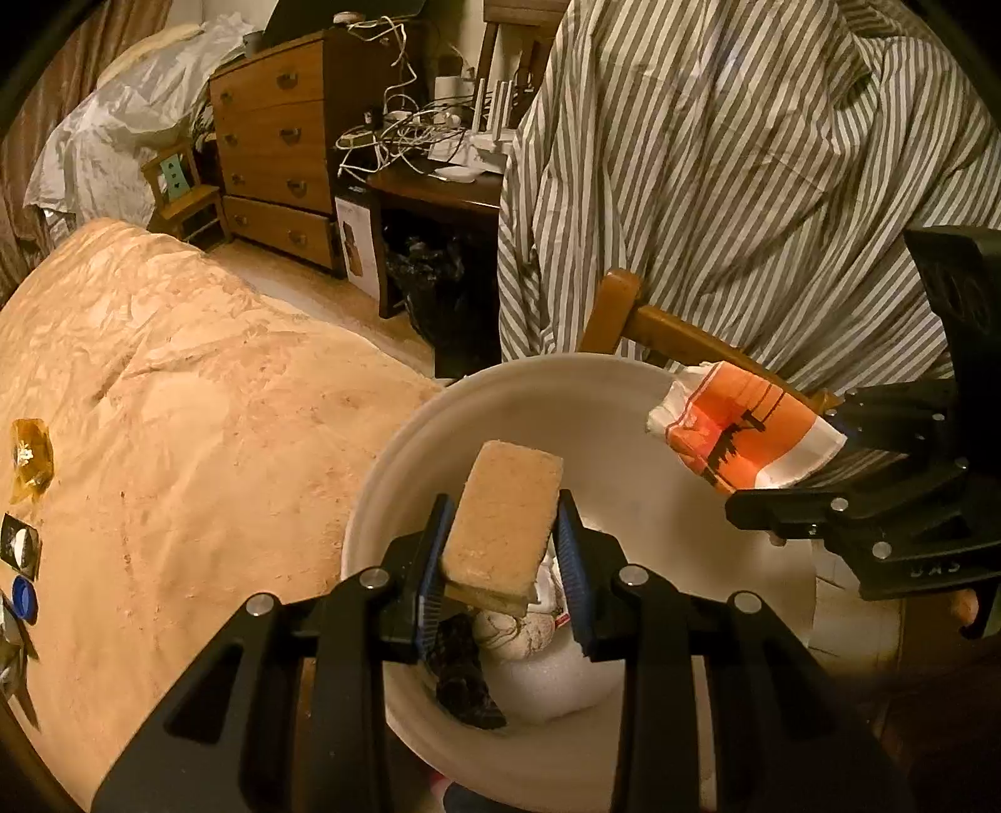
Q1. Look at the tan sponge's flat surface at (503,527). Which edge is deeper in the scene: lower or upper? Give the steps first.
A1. Normal (right, down, forward): (0.10, -0.68, -0.73)
Result: the upper edge

